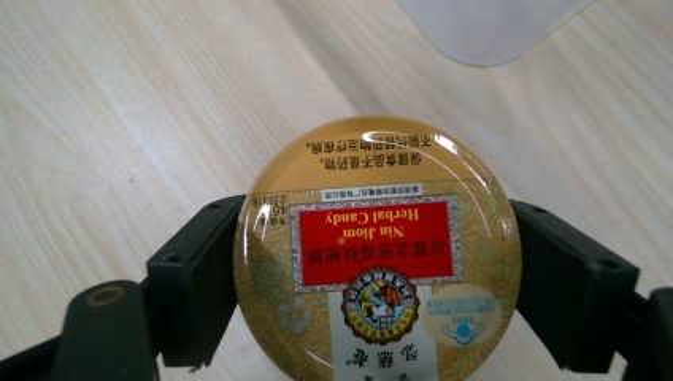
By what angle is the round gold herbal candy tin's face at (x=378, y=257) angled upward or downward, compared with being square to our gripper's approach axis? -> up by 21 deg
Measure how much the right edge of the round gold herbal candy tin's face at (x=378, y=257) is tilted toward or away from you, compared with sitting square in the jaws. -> toward by 1 deg
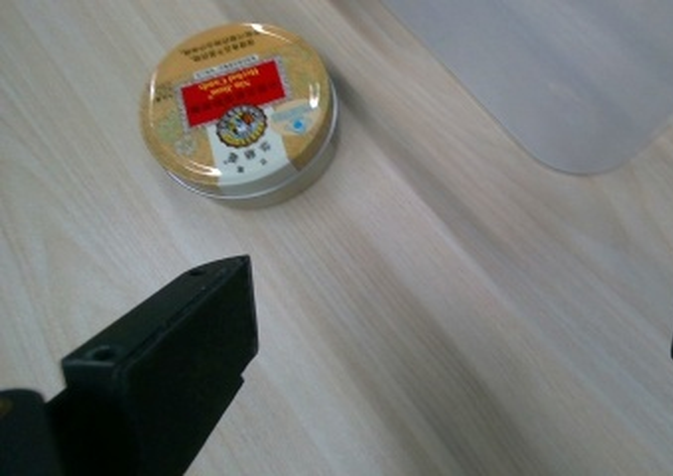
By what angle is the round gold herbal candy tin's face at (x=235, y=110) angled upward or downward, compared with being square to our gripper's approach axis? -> up by 34 deg
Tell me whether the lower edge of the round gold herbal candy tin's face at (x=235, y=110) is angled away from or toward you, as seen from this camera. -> toward
